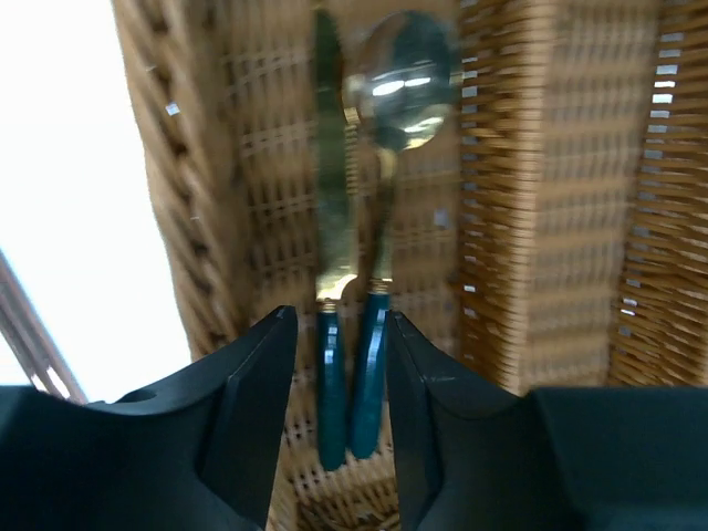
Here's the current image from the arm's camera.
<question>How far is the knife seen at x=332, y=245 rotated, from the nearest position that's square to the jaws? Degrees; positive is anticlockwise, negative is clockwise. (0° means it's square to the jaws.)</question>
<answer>-1</answer>
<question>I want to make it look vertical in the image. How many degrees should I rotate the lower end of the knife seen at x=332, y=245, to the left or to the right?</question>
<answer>0 deg.</answer>
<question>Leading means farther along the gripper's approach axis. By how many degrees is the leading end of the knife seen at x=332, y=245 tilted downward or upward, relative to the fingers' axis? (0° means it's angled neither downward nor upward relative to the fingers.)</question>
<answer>54 deg upward.</answer>
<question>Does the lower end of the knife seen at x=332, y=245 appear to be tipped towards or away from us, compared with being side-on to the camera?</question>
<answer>Away from us.</answer>
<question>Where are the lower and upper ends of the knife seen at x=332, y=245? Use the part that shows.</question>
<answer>x=332, y=469 and x=332, y=8</answer>
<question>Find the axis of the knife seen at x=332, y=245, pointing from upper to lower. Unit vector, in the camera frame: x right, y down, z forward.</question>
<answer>(-0.01, 0.97, 0.25)</answer>
